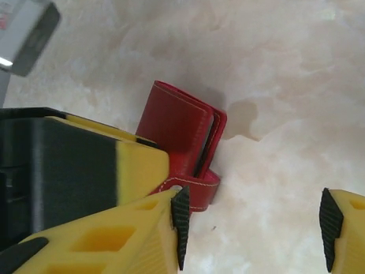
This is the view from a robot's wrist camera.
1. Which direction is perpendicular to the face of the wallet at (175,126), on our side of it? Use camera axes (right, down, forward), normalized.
x=-0.75, y=-0.14, z=-0.65
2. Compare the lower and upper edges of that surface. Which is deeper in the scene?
the upper edge
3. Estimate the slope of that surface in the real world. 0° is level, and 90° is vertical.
3°
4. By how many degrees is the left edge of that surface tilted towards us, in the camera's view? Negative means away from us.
-50
